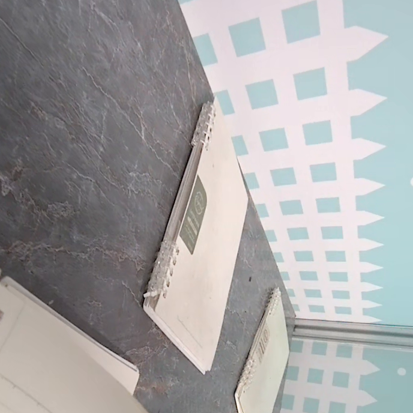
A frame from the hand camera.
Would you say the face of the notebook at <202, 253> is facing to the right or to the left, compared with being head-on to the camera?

Right

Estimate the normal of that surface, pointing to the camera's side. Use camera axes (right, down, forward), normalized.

[0.93, 0.00, -0.38]

